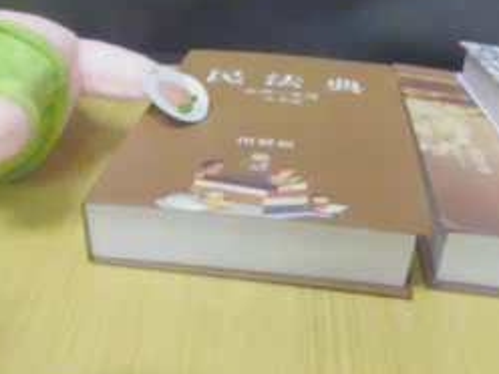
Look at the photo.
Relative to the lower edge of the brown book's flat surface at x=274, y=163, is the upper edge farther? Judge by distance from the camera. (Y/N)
Y
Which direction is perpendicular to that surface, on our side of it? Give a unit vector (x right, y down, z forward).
[0.02, -0.84, -0.54]
